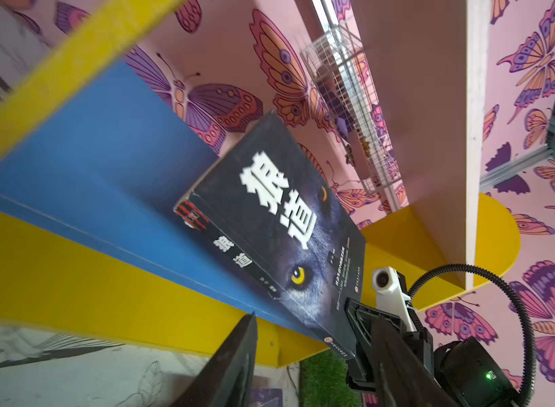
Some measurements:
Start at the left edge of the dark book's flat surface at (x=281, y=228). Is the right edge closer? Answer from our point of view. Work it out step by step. Normal (right, down, forward): (0.73, -0.21, -0.65)
Result: no
